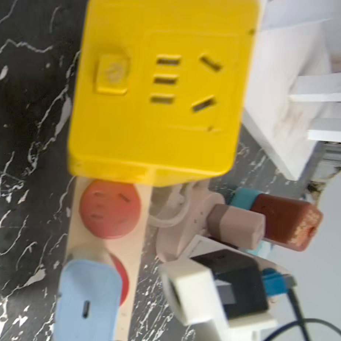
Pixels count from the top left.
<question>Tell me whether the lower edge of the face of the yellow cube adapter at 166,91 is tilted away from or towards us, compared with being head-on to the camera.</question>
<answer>towards</answer>
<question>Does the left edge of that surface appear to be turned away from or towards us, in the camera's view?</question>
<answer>towards</answer>
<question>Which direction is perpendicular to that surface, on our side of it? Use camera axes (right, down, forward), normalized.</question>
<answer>[0.37, -0.08, -0.93]</answer>
